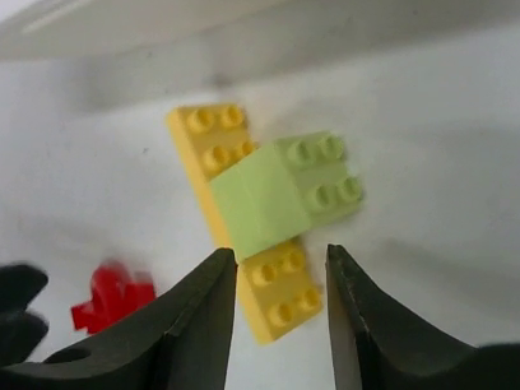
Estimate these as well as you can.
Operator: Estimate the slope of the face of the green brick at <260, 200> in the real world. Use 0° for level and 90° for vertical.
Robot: 1°
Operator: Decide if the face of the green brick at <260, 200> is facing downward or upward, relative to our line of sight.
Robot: downward
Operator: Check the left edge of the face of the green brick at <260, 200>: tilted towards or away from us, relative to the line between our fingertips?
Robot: away from us
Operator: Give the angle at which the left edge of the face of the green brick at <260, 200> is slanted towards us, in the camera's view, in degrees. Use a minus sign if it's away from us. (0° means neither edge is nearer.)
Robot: -43
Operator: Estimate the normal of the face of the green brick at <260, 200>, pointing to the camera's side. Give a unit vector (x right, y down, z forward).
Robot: (-0.67, 0.20, -0.71)
